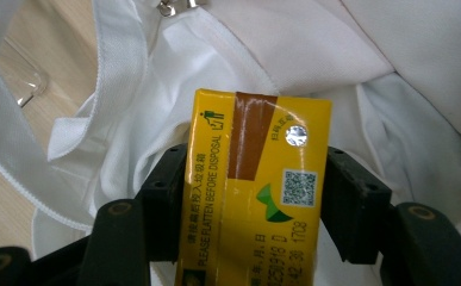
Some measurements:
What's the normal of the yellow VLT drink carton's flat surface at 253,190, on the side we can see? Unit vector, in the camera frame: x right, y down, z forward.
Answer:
[-0.02, 0.02, -1.00]
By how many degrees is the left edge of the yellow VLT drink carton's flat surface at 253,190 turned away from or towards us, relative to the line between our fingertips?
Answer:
2° away
